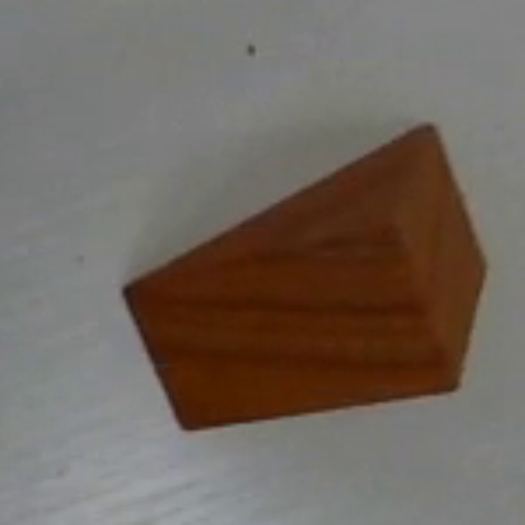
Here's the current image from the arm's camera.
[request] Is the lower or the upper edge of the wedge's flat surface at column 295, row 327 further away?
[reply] lower
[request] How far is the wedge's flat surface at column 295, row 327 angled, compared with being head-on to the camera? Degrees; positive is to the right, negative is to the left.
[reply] -10
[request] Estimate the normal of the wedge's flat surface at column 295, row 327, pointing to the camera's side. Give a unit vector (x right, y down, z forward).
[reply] (-0.17, 0.44, -0.88)
